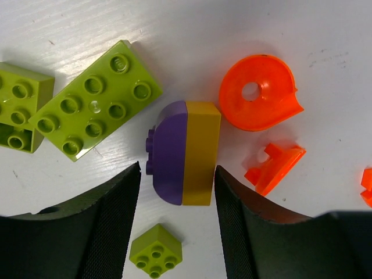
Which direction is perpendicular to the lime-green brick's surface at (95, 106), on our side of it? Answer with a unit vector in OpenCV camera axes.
[0.12, 0.40, -0.91]
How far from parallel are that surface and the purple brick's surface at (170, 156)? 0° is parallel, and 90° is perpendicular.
5 degrees.
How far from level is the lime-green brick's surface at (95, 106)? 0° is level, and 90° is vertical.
4 degrees.
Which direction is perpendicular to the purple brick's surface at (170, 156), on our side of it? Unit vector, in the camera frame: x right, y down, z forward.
[0.05, 0.34, -0.94]
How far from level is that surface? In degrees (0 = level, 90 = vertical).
2 degrees.
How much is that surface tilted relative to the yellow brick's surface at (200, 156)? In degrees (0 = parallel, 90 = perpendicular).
1 degree.
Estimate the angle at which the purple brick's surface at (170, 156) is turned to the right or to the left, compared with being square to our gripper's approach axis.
4 degrees right.
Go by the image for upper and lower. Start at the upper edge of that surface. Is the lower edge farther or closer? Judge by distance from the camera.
Farther.
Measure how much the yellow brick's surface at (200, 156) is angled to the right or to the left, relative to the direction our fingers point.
5 degrees right.
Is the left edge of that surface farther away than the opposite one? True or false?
False.
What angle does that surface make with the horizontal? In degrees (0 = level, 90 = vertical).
2 degrees.
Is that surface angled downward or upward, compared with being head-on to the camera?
Down.
